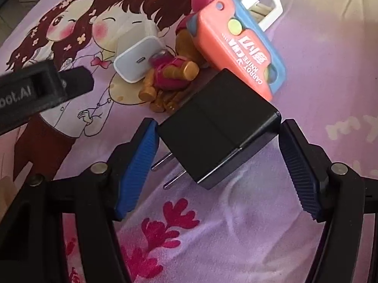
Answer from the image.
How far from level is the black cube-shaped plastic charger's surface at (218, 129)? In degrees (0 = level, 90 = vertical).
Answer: 6 deg
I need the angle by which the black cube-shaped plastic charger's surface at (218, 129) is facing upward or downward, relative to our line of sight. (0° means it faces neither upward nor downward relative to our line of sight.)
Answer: 16 deg up
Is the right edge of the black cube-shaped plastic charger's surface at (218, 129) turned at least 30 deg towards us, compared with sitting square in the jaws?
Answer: No
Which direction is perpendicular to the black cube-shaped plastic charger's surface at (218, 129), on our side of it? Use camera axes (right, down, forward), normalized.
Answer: [-0.37, -0.22, -0.90]
